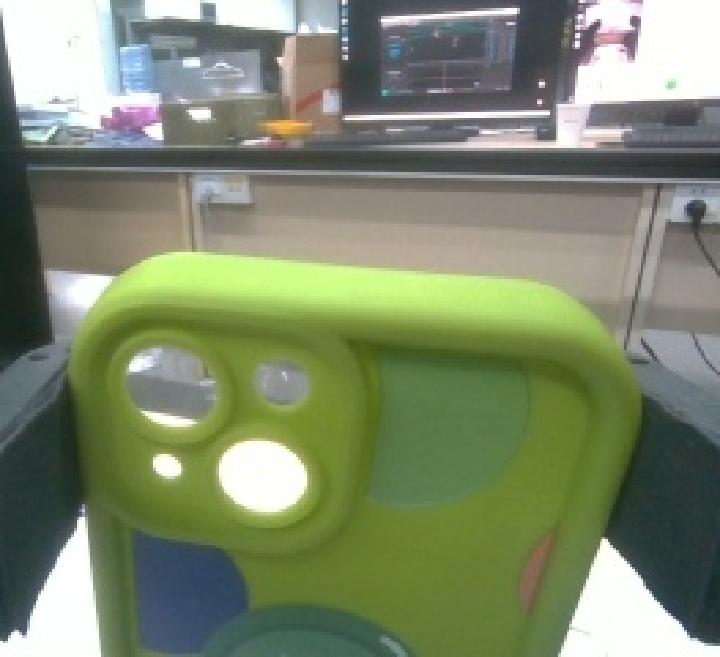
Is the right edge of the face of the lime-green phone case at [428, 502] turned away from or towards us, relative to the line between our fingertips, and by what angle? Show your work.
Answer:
Normal (right, down, forward): [0.05, 0.29, -0.95]
Line between the fingertips: [0.99, 0.01, 0.15]
Result: 5 degrees towards us.
